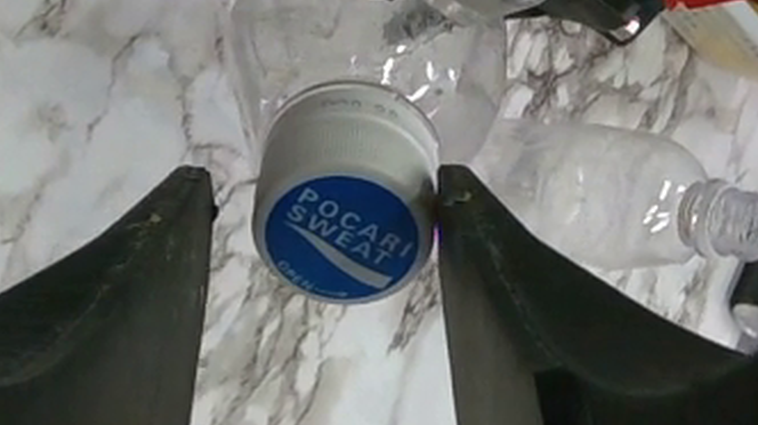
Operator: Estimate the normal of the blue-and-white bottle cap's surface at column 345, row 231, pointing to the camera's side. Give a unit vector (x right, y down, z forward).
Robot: [-0.12, 0.60, -0.79]
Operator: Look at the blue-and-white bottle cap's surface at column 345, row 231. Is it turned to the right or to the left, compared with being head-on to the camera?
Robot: Left
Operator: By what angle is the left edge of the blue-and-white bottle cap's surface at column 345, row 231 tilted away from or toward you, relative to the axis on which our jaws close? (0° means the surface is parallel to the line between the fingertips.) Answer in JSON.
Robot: {"direction": "away", "degrees": 8}
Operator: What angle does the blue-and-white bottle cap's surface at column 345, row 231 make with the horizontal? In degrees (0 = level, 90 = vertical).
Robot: 51°
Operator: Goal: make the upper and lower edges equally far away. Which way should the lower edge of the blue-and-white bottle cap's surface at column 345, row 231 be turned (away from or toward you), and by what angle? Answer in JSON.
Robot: {"turn": "toward", "degrees": 39}
